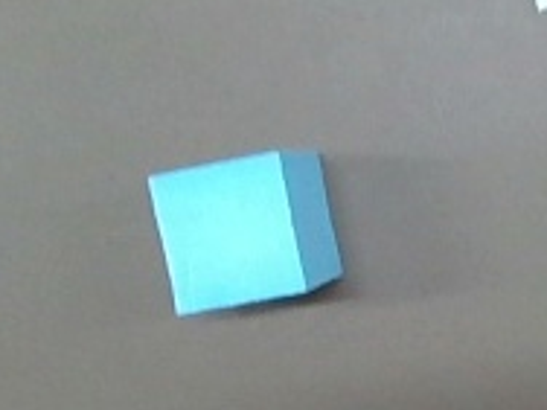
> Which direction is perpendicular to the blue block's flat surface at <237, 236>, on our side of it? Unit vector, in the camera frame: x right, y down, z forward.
x=-0.32, y=0.06, z=-0.94
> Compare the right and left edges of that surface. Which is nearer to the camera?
The right edge.
